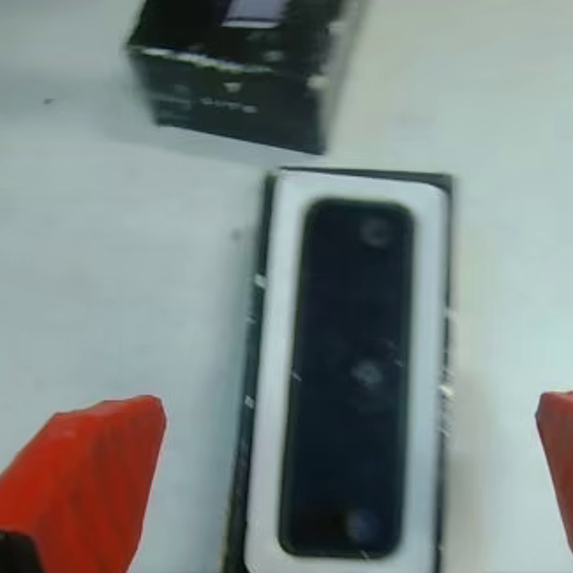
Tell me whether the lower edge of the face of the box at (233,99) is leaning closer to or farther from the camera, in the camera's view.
Farther.
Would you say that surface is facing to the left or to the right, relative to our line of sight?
Left.
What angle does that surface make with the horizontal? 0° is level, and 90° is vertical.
85°.
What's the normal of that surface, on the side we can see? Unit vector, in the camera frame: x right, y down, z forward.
(-0.26, 0.83, -0.50)
